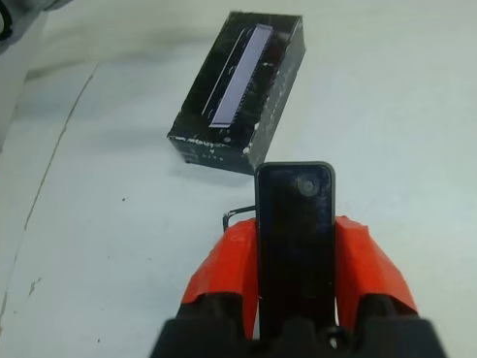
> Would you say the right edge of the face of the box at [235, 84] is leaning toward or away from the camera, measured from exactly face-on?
toward
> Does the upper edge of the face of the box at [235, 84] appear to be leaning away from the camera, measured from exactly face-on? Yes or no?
yes
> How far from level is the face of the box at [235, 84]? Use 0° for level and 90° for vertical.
1°
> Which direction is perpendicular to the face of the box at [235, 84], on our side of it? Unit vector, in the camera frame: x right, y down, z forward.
[-0.30, -0.52, -0.80]
